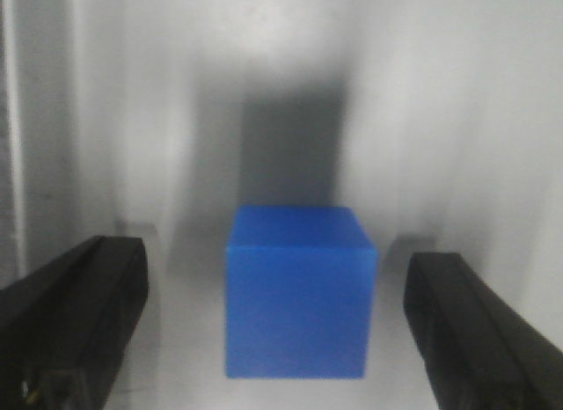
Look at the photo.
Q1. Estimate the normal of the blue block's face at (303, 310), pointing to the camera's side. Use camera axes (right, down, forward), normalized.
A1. [0.04, 0.23, -0.97]

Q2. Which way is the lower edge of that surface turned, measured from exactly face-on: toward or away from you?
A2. Away from me.

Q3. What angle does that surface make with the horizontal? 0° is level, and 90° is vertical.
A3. 4°.

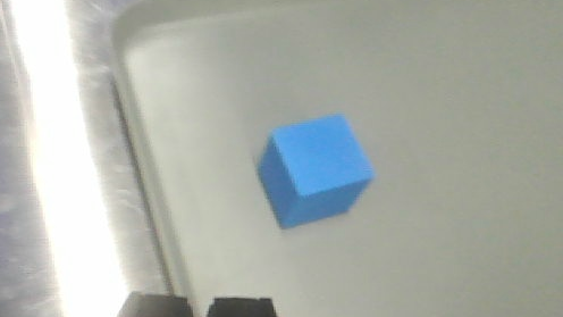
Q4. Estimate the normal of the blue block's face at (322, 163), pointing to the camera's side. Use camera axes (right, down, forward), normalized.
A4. [0.19, -0.55, -0.81]

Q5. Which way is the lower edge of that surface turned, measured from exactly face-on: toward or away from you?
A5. Toward me.

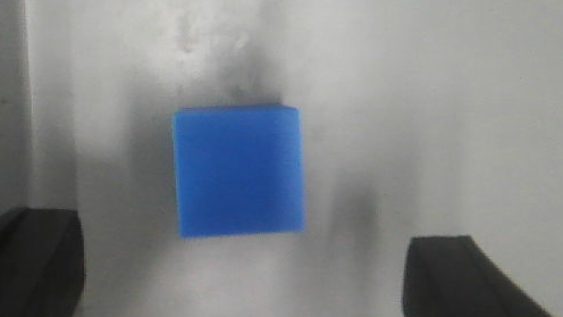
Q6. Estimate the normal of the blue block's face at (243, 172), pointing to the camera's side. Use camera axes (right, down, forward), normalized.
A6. [0.15, 0.10, -0.98]

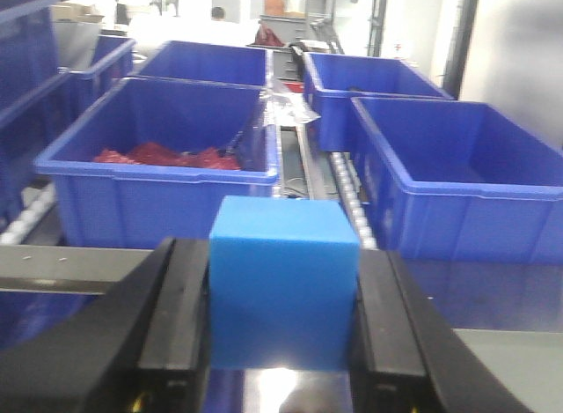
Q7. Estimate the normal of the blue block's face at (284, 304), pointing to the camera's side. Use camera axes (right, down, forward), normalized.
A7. [0.00, 0.47, -0.88]

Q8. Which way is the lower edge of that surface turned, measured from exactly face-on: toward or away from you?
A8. Away from me.

